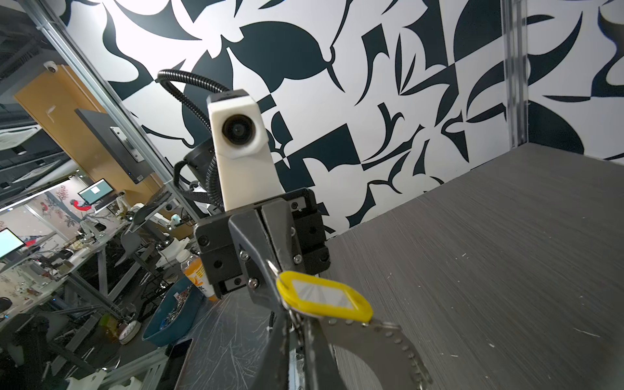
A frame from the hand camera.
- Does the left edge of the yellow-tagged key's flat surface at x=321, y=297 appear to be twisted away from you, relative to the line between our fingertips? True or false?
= false
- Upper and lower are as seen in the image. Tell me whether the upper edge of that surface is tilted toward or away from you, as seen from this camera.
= away from me
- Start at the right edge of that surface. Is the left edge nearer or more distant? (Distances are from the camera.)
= nearer
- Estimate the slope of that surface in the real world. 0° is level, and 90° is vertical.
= 48°
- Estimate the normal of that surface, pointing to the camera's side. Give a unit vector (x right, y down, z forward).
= [0.36, -0.91, -0.21]
